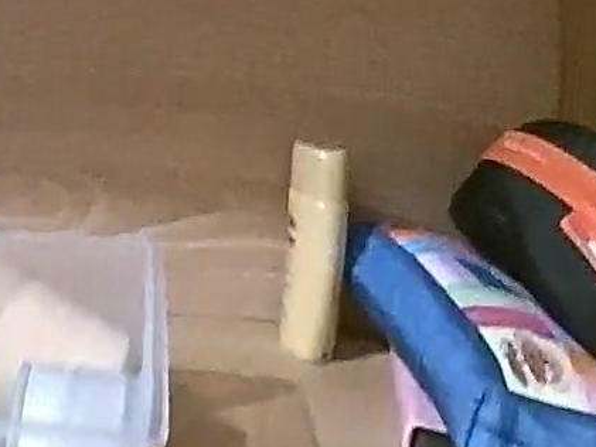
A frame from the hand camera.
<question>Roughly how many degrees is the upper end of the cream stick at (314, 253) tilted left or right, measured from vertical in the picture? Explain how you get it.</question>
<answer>Ends: upper (318, 143); lower (305, 363)
Result: right by 3°</answer>
